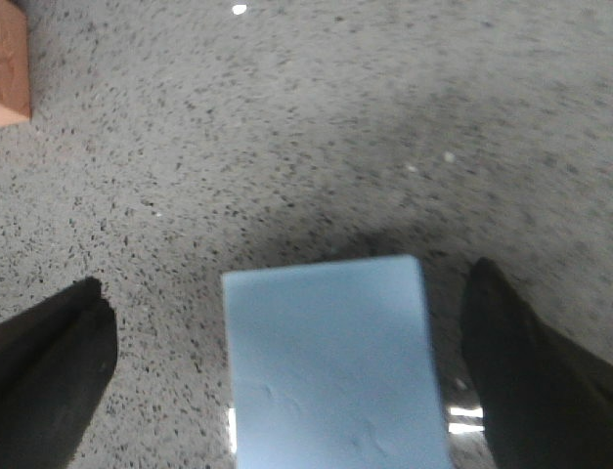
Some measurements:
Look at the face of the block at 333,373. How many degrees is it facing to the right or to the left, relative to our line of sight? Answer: to the left by 8 degrees
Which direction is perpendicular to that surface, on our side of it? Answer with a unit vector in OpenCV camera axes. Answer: x=-0.19, y=-0.13, z=-0.97
